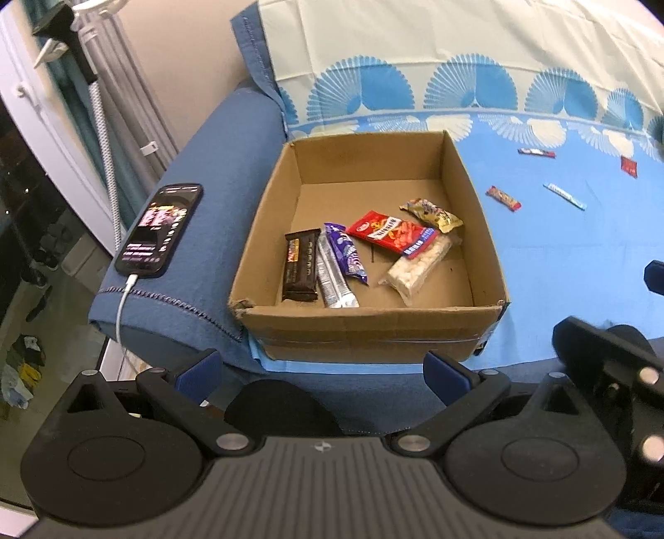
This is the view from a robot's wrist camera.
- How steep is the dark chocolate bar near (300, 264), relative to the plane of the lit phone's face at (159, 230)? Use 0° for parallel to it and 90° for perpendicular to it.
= 2°
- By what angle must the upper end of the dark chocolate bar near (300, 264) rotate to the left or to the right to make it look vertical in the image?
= turn it left by 1°
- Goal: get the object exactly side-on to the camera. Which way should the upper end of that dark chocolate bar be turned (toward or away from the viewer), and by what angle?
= turn it toward the viewer by 38°
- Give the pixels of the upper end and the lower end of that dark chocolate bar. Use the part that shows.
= (301, 227) and (300, 301)
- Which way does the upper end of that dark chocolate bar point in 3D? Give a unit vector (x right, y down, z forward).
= x=-0.04, y=-0.81, z=0.59
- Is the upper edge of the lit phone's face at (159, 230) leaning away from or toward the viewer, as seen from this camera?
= away
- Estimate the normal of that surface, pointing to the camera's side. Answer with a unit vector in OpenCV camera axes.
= x=0.02, y=-0.61, z=-0.79
